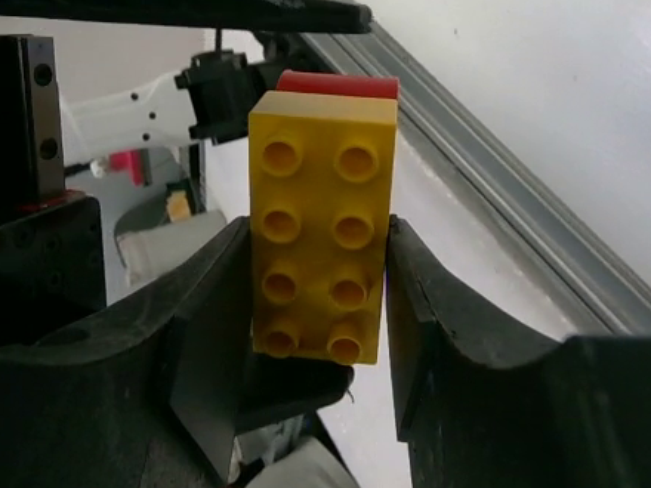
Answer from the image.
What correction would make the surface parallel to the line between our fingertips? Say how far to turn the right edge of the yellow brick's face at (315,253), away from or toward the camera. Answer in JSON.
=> {"turn": "away", "degrees": 3}
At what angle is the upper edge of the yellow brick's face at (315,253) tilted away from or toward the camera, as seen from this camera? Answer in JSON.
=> {"direction": "toward", "degrees": 30}
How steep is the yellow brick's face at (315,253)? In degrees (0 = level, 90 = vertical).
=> 55°
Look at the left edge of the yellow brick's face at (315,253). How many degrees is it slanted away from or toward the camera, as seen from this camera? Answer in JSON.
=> {"direction": "away", "degrees": 6}
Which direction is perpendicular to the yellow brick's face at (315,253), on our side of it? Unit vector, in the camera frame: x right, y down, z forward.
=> x=-0.08, y=0.49, z=-0.87
